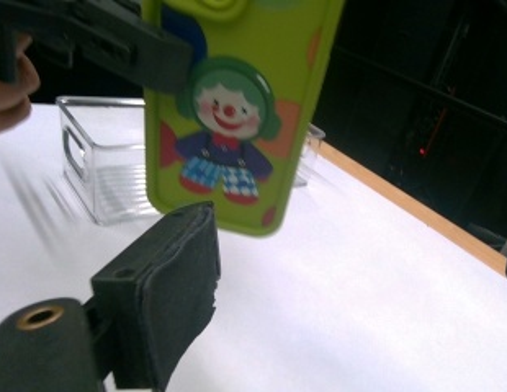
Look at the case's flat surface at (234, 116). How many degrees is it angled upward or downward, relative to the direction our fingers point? 15 deg downward
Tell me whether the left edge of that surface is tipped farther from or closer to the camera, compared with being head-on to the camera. farther from the camera
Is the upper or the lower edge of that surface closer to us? the upper edge
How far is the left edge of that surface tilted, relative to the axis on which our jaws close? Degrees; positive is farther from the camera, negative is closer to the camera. 2
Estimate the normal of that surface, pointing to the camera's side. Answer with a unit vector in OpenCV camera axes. x=-0.20, y=0.55, z=-0.81
